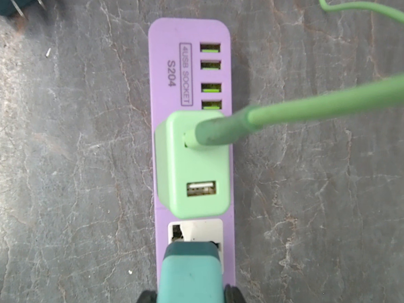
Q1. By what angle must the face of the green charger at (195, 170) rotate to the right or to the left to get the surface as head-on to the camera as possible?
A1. turn it to the left by 11°

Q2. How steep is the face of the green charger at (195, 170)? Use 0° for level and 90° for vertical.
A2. 2°

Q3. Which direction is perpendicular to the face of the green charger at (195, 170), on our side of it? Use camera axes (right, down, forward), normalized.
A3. [0.21, 0.01, -0.98]

